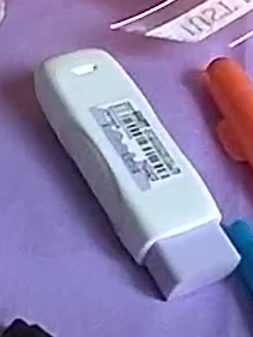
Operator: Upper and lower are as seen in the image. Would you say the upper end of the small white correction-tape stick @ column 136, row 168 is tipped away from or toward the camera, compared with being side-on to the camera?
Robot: Away
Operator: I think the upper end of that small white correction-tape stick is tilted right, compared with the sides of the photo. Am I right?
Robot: No
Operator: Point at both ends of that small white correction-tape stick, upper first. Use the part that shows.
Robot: column 62, row 49 and column 206, row 289
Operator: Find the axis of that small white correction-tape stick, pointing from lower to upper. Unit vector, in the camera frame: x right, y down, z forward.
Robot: x=-0.45, y=-0.76, z=0.46
